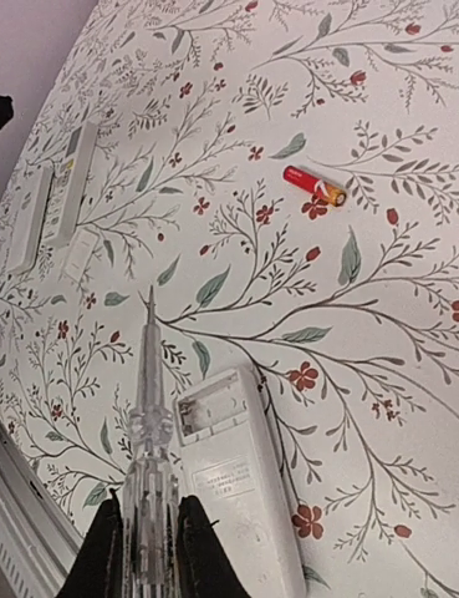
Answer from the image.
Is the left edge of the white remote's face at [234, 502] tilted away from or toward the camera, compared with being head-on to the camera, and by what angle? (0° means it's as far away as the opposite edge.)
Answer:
Away from the camera by 36°.
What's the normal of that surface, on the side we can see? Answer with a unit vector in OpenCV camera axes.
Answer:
[-0.60, -0.26, -0.76]
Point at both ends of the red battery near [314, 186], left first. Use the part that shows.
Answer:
[284, 170] and [344, 202]
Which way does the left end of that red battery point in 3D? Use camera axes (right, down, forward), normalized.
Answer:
[-0.58, -0.54, 0.61]
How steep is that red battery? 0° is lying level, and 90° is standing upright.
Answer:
1°.
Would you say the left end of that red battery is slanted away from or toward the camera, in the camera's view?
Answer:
Away from the camera.
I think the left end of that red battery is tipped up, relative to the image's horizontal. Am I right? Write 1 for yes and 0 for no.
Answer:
1
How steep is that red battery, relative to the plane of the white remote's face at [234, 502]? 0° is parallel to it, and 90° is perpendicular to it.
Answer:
1°.
